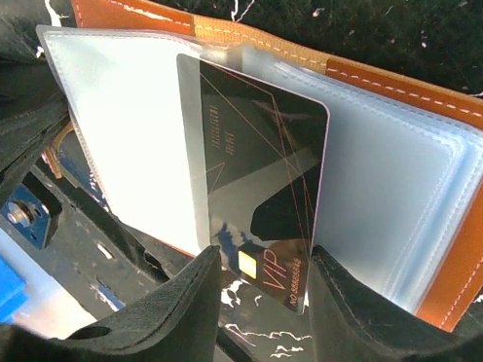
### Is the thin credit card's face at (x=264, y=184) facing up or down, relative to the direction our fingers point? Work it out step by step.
Normal (right, down, forward): (-0.56, 0.53, -0.64)
Fingers: (0.03, -0.74, 0.68)
Result: Up.

